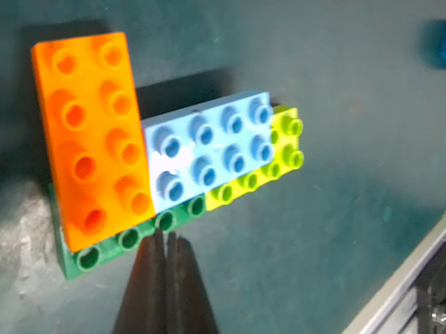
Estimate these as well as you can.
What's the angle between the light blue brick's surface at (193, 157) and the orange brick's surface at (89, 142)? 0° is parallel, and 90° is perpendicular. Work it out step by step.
Normal (right, down, forward): x=0.66, y=0.16, z=-0.73
Other normal: x=0.56, y=0.20, z=-0.80
Result: 8°.
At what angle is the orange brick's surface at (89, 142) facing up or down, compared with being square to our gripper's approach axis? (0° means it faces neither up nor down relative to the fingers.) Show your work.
Normal (right, down, forward): x=0.56, y=0.20, z=-0.80
Fingers: x=-0.12, y=-0.67, z=0.74
Result: 28° up.
